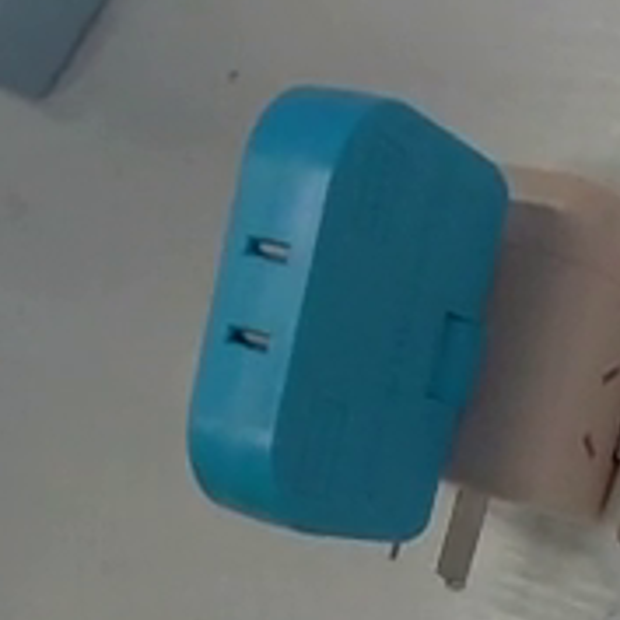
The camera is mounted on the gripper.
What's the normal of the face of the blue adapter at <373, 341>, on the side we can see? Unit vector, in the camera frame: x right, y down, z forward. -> x=0.75, y=0.15, z=-0.64
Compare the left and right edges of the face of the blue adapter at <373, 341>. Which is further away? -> Right.
